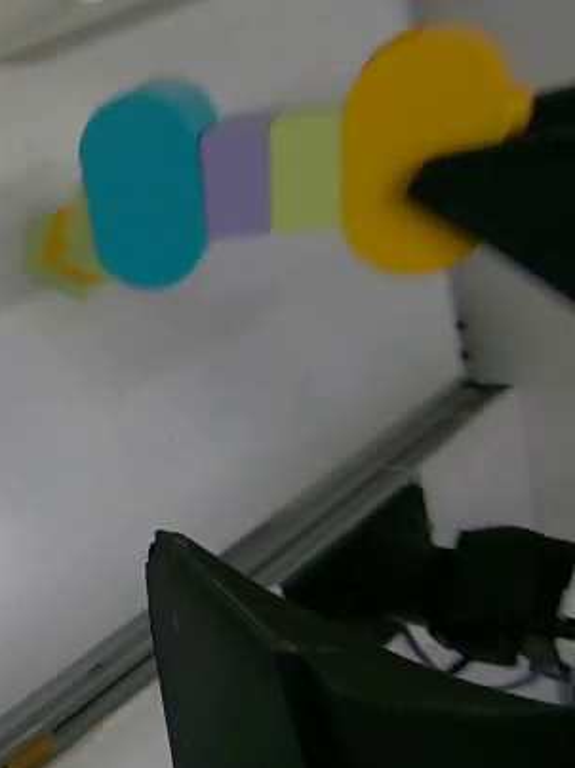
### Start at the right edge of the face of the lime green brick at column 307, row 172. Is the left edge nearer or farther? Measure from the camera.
Farther

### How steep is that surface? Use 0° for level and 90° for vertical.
70°

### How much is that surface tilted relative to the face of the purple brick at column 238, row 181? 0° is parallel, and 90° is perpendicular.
4°

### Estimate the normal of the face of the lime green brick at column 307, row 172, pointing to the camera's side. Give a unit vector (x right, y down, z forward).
[-0.22, 0.30, -0.93]

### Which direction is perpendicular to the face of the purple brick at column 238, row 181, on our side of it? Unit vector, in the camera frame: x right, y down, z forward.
[-0.15, 0.30, -0.94]

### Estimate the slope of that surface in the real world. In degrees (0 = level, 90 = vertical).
66°

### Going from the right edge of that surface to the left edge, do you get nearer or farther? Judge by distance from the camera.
Farther

